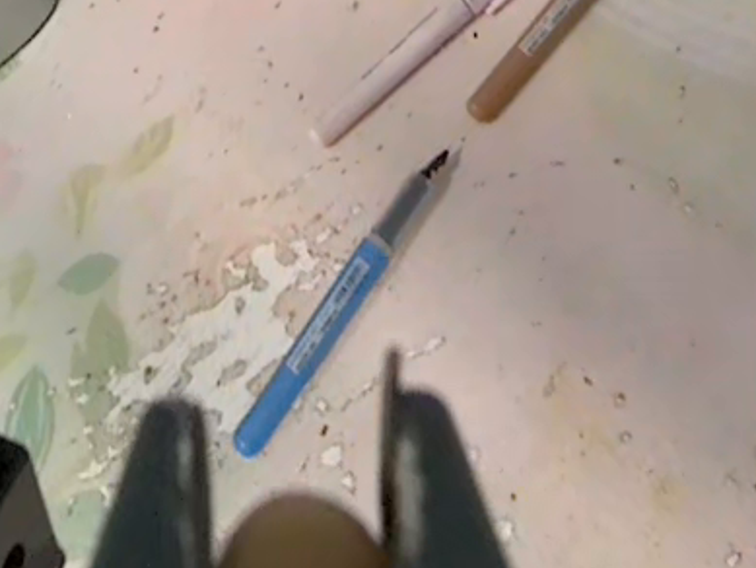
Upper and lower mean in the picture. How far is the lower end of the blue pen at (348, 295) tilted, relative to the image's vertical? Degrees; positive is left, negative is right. 34
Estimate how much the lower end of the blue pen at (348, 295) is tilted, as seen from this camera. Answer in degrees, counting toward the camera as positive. 5
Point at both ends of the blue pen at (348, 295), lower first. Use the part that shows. (239, 454) and (449, 146)
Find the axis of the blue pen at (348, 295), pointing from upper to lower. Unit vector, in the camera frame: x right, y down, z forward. (-0.61, 0.78, -0.11)
